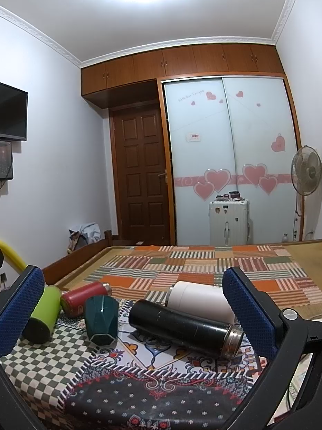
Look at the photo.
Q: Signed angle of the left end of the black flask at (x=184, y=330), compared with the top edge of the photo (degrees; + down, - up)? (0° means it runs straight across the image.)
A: -18
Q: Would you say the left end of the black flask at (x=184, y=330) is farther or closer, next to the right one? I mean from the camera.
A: Farther.
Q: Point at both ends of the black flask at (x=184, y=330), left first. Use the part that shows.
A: (x=130, y=309) and (x=240, y=346)
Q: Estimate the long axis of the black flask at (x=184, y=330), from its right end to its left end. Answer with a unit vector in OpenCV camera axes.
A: x=-0.82, y=-0.03, z=0.58
